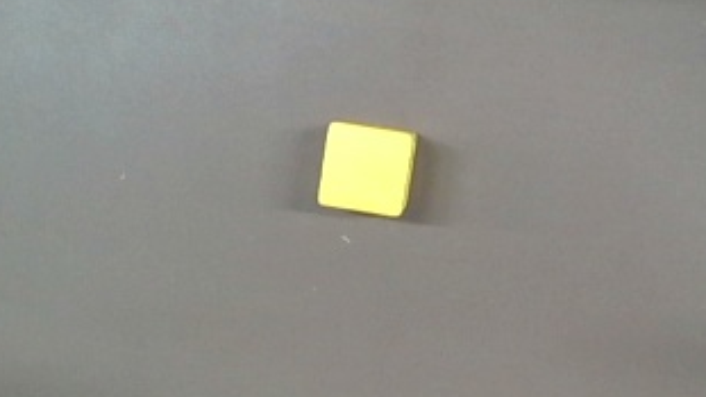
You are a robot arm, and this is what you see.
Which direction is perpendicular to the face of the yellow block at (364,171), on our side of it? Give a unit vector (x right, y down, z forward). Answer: x=-0.14, y=0.03, z=-0.99
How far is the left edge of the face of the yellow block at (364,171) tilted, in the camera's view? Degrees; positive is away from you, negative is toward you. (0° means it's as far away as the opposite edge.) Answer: 8
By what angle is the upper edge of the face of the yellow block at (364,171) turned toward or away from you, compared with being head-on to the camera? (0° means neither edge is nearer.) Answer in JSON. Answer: {"direction": "none", "degrees": 0}
